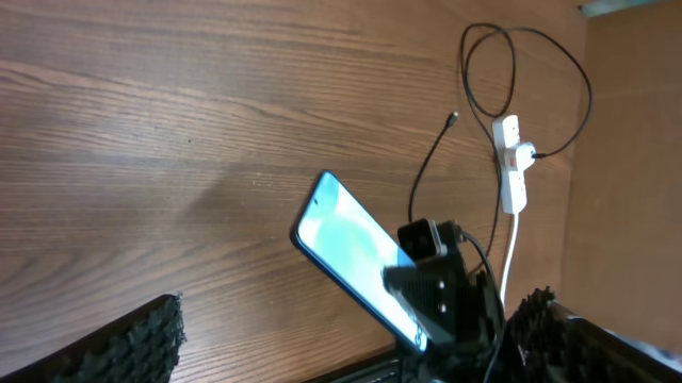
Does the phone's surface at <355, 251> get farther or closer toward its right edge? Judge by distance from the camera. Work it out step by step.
Normal (right, down, forward): (0.70, -0.31, -0.64)
Result: farther
